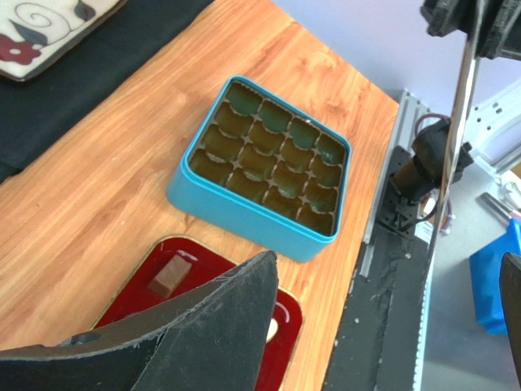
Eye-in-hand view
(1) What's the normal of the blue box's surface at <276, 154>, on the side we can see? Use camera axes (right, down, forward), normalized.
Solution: [0.39, -0.52, -0.76]
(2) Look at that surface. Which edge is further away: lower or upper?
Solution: Upper.
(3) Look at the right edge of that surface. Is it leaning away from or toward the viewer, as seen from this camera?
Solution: Away.
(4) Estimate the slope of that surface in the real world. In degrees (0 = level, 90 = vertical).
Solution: 2 degrees.
